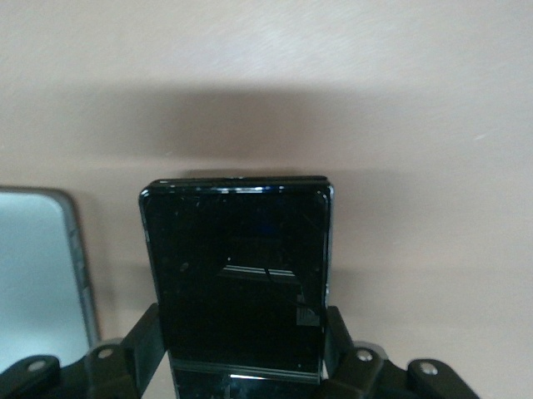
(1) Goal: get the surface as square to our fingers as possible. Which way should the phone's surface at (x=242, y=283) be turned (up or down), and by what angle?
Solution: Turn it up by 13°
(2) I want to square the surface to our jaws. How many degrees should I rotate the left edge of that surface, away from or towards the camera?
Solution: Turn it towards the camera by 4°
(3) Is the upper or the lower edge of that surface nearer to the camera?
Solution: Upper
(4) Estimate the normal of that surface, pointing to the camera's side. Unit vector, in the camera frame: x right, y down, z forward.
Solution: [-0.06, 0.33, -0.94]
